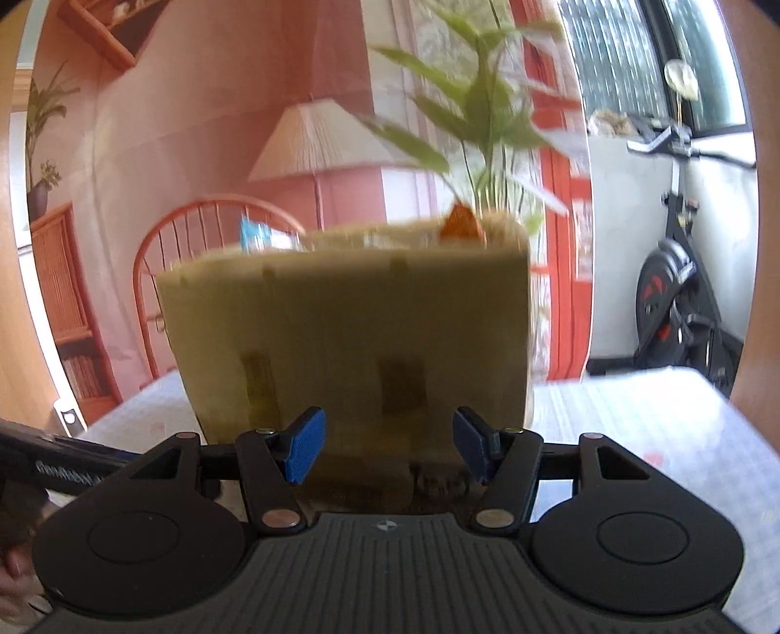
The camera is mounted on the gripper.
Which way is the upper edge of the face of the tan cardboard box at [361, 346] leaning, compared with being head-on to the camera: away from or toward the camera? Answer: toward
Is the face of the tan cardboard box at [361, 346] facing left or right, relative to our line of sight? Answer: left
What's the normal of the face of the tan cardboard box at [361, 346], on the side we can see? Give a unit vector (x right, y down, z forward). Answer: [-0.30, 0.31, -0.90]
